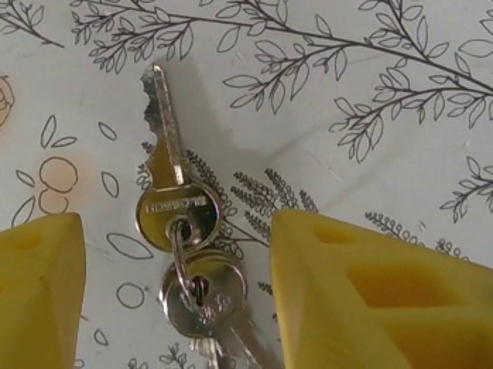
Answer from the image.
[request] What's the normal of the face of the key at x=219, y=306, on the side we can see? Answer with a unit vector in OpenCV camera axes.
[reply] [0.19, 0.27, -0.95]
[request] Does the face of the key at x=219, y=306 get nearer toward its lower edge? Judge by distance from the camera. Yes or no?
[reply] no
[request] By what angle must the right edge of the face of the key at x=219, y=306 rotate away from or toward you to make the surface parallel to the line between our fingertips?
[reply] turn it 3 degrees toward me
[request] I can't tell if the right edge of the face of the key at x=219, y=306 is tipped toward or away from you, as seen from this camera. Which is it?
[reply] away from me
